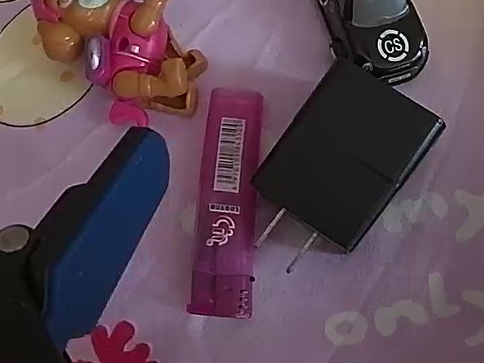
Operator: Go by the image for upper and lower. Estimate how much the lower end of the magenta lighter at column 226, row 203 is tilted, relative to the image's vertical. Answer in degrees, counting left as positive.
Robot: 3
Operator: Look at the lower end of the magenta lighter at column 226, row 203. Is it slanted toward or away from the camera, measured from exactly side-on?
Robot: toward the camera
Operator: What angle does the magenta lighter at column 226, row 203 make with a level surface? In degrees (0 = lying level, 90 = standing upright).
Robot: 0 deg
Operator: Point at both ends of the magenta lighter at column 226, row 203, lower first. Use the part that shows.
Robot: column 222, row 318 and column 235, row 88
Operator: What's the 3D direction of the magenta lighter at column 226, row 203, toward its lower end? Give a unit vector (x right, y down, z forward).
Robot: x=-0.07, y=0.97, z=-0.24
